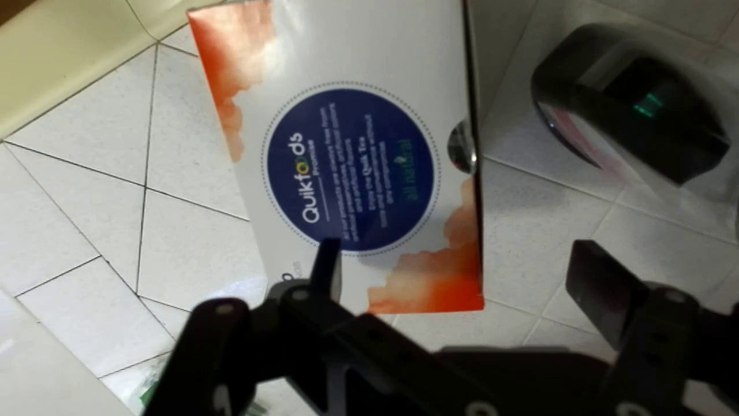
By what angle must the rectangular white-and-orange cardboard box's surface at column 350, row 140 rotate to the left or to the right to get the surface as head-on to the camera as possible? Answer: turn it to the right by 11°
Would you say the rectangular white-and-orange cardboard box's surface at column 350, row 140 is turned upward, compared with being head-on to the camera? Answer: no
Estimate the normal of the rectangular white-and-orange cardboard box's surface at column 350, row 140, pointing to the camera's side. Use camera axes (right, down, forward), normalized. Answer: (-0.14, 0.41, -0.90)
